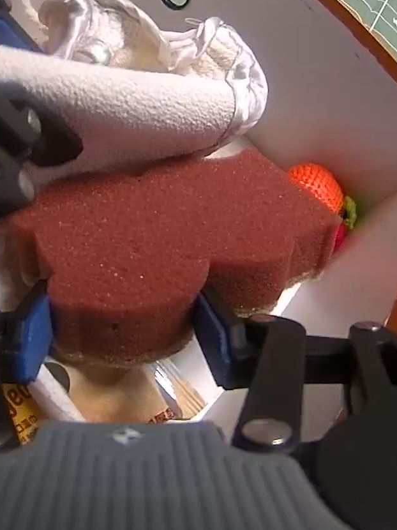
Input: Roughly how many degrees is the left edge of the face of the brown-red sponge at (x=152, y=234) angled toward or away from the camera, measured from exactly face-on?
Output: 7 degrees toward the camera
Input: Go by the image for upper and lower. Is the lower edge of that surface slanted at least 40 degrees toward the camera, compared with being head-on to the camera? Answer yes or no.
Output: Yes
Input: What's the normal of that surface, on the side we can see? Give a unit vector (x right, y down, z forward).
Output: (0.14, -0.73, -0.66)
